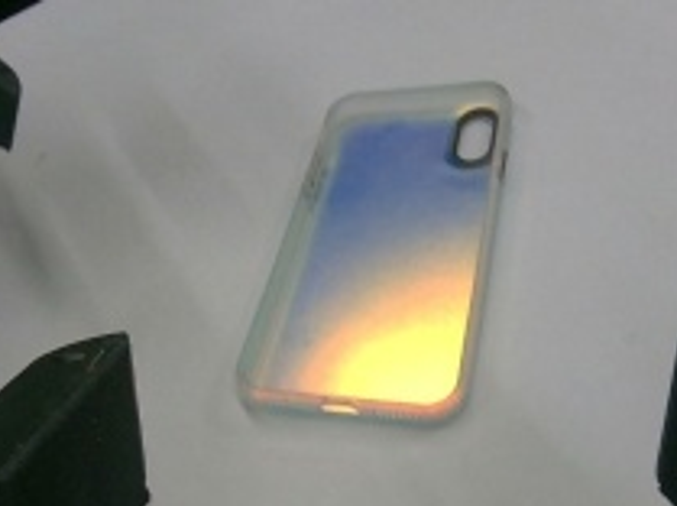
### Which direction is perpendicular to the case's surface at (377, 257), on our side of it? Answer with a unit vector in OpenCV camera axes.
[-0.25, -0.68, -0.69]

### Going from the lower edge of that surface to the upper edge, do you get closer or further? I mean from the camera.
Further

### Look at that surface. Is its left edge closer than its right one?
No

